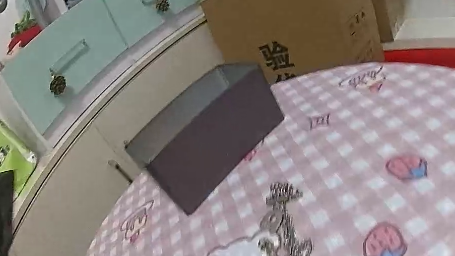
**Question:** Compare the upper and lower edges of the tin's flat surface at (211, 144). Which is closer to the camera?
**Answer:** the upper edge

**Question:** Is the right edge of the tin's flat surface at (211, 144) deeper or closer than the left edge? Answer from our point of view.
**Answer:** deeper

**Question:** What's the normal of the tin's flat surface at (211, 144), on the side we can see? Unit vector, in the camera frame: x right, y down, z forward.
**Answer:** x=0.50, y=0.14, z=-0.86

